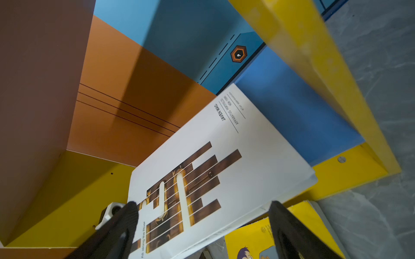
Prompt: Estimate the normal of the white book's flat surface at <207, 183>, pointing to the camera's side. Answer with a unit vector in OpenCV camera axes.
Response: [-0.60, -0.47, -0.65]

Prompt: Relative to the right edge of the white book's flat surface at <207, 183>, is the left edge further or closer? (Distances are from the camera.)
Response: further

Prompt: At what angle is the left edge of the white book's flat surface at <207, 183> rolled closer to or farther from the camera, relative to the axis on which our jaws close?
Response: 39 deg farther from the camera

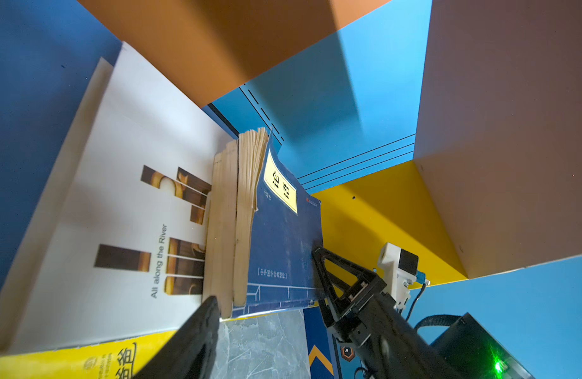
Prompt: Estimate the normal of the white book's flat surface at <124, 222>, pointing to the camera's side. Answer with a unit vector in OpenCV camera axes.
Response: [0.91, -0.28, -0.30]

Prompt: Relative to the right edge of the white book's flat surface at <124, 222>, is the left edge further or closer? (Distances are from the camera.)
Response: closer

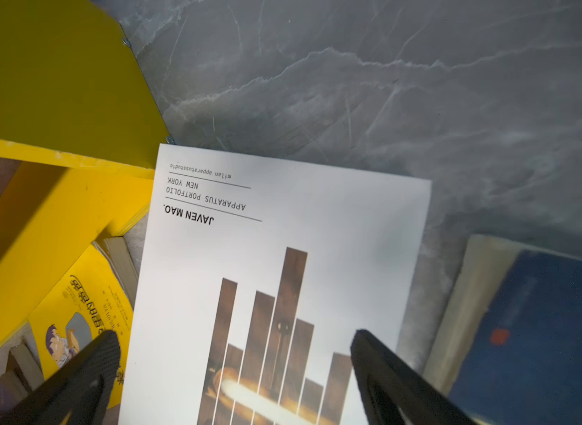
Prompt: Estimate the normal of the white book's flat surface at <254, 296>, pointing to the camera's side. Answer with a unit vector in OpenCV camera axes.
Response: [-0.17, 0.01, -0.98]

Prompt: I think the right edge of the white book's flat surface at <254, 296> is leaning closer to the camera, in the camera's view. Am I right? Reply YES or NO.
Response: YES

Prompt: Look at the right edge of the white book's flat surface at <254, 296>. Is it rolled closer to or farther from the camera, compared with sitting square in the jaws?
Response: closer to the camera

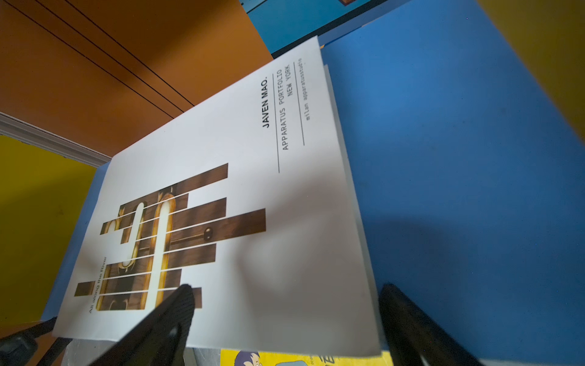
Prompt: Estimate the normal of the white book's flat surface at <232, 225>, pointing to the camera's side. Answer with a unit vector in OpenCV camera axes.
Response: [-0.44, -0.33, -0.83]

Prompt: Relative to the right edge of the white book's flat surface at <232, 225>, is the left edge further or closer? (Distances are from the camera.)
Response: further

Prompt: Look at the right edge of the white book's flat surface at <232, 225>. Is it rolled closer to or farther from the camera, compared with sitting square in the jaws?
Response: closer to the camera

